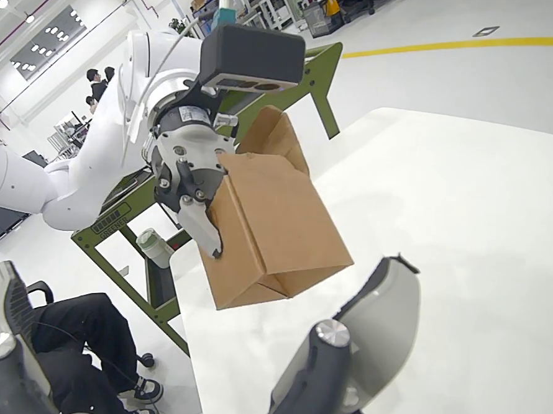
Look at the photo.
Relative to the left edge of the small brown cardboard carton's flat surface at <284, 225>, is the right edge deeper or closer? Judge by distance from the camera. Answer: Deeper
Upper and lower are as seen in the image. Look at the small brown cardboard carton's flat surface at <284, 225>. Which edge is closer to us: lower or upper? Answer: The lower edge
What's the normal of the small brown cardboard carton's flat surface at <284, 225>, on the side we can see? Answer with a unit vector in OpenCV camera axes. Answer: (0.46, -0.57, -0.67)
